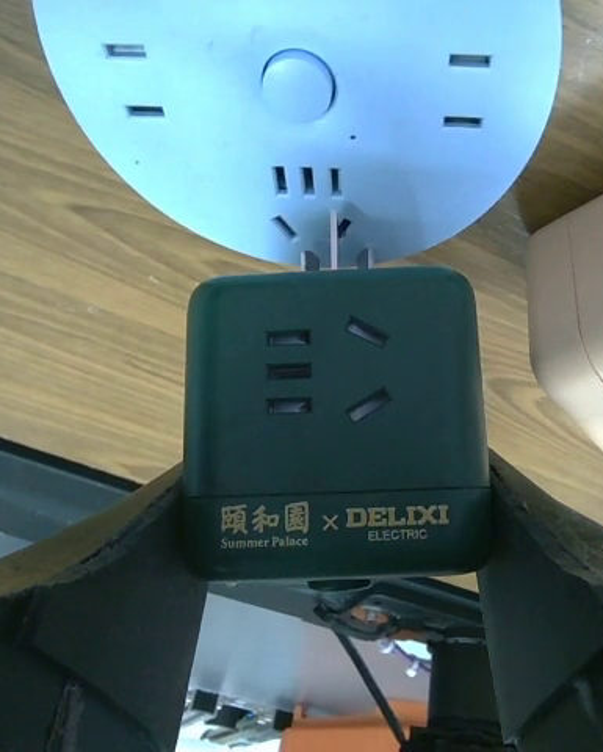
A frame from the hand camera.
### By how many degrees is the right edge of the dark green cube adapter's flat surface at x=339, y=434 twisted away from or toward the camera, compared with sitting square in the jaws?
1 deg toward

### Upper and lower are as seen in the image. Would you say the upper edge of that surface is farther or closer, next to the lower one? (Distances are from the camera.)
farther

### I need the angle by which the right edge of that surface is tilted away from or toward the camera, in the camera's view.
4 deg toward

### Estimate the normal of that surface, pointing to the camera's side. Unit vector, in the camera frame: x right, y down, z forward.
x=-0.12, y=-0.23, z=-0.97

